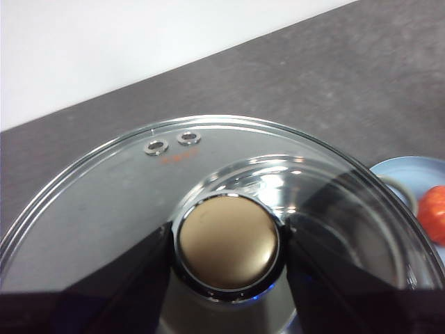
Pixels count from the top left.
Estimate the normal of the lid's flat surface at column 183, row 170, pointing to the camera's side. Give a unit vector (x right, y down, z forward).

(-0.01, -0.57, -0.82)

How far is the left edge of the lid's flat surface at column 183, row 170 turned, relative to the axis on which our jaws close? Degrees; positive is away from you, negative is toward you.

-1

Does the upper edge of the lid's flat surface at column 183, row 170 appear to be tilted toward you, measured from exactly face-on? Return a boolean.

False

